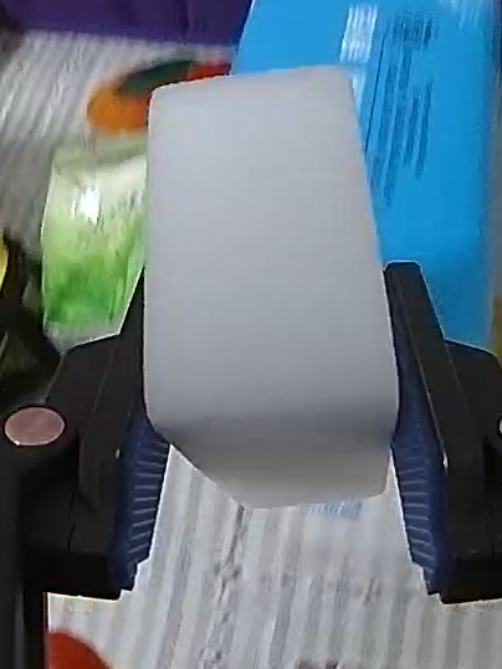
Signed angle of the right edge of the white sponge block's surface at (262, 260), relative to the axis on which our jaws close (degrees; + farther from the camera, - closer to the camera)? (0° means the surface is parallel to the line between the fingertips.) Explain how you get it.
Normal (right, down, forward): x=-0.10, y=-0.35, z=-0.93
Line between the fingertips: x=1.00, y=0.01, z=-0.04
Result: -4
